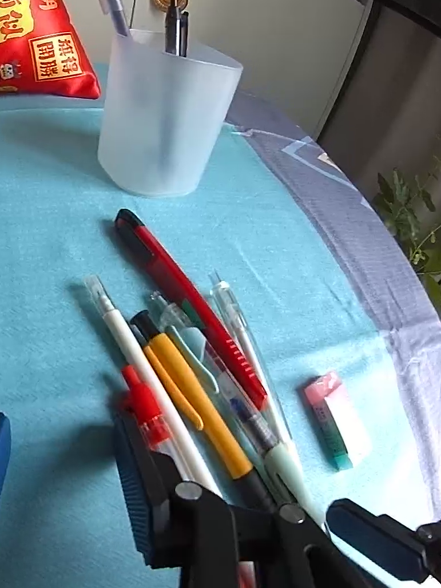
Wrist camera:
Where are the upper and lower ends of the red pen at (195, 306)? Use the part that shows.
(115, 213) and (266, 404)
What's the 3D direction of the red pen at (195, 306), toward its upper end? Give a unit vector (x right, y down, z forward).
x=-0.62, y=-0.71, z=0.34
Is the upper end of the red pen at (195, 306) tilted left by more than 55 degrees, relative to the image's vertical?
No
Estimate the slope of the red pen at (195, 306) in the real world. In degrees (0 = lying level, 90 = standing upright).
4 degrees
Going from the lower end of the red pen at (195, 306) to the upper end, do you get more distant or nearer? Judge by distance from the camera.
More distant
